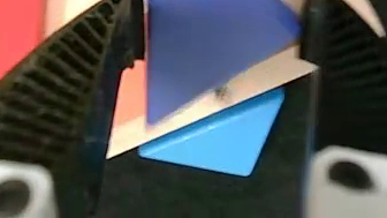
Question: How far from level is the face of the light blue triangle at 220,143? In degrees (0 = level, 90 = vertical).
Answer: 2°

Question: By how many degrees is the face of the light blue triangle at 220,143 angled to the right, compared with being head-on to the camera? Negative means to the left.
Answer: -2

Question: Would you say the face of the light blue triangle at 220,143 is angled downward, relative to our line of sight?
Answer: Yes

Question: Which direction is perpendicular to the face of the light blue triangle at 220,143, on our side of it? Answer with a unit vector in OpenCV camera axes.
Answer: [-0.06, 0.72, -0.69]

